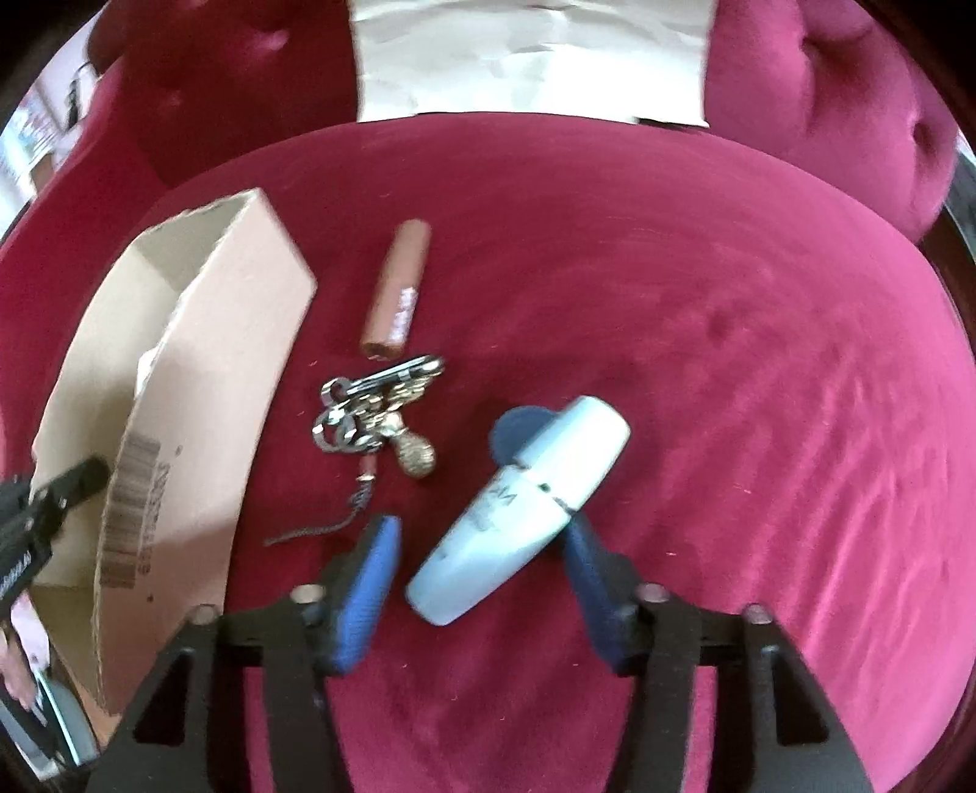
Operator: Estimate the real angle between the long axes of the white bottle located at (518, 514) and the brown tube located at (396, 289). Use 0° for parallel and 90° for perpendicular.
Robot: 39°.
